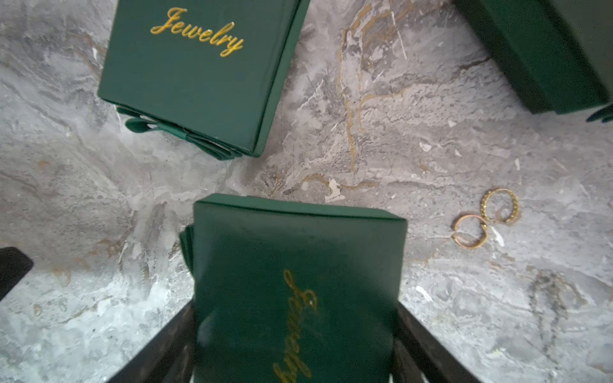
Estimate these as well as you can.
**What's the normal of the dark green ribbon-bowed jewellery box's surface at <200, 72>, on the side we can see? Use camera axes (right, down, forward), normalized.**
(-0.01, 0.07, -1.00)

